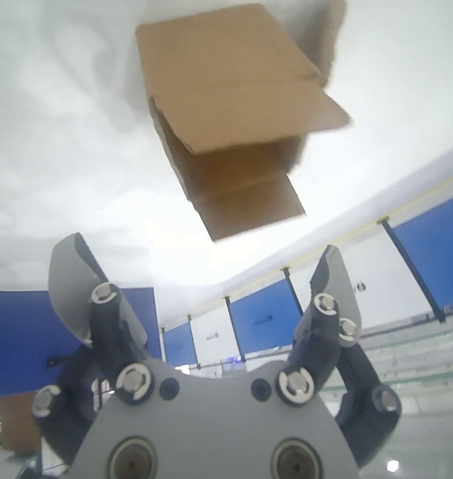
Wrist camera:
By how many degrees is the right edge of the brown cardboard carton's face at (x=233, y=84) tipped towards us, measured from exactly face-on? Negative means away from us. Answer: -5
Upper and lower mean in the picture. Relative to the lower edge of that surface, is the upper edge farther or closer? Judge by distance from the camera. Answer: farther
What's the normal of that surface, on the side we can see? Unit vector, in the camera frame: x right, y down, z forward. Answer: x=0.03, y=-0.39, z=-0.92
